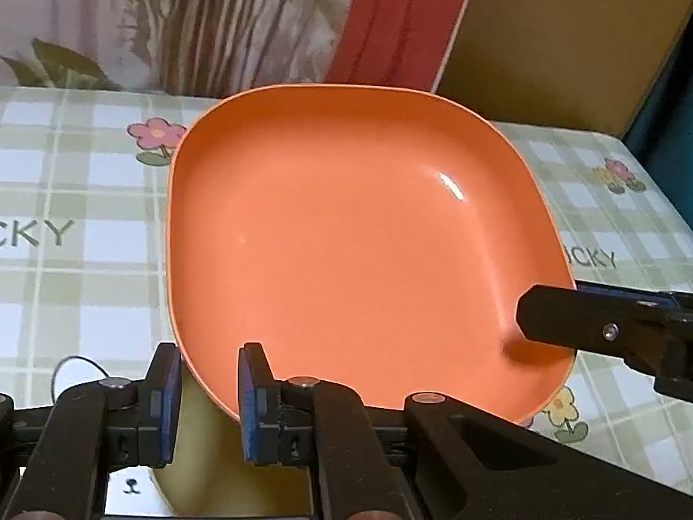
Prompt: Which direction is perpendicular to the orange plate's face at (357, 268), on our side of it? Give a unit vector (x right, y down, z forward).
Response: (0.25, -0.48, -0.84)

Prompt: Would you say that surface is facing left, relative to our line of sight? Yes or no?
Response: no

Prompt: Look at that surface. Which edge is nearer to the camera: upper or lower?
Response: the lower edge

